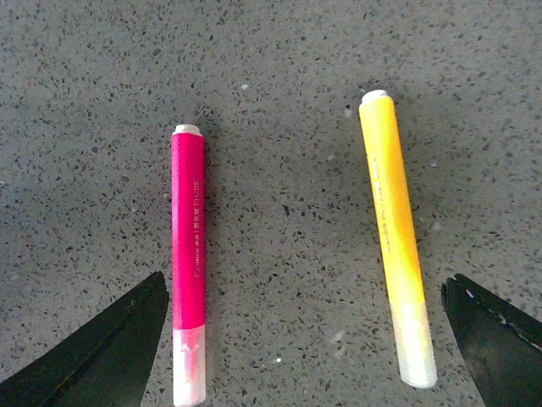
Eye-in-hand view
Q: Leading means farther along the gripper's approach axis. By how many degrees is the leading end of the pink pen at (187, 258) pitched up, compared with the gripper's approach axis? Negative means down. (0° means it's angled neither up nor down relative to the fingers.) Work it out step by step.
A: Ends: upper (184, 124); lower (191, 405)
Axis, lower to upper (right, down, forward): (-0.04, -1.00, 0.07)
Fingers: (0.01, -0.49, 0.87)
Result: 56
